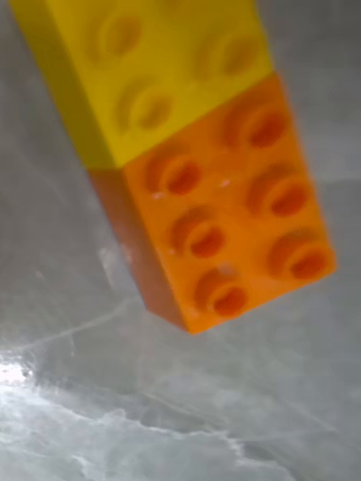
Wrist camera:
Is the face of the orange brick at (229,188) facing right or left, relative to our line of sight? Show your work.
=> Normal (right, down, forward): [0.52, 0.23, -0.82]
Result: right
